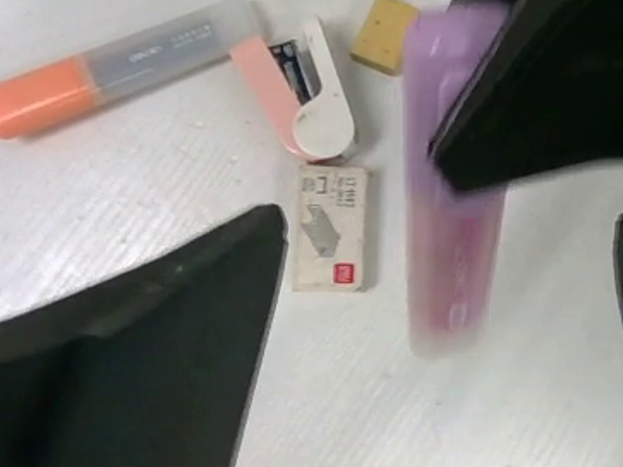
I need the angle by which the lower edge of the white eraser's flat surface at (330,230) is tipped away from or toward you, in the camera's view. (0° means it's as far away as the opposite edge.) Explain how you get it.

Normal (right, down, forward): (-0.08, -0.04, -1.00)
Result: toward by 2 deg

